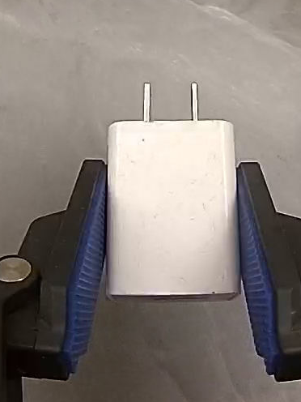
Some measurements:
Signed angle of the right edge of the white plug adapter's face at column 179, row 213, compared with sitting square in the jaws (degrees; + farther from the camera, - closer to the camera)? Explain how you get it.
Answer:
Normal (right, down, forward): x=-0.02, y=-0.12, z=-0.99
Line between the fingertips: x=1.00, y=0.01, z=-0.02
Result: 0
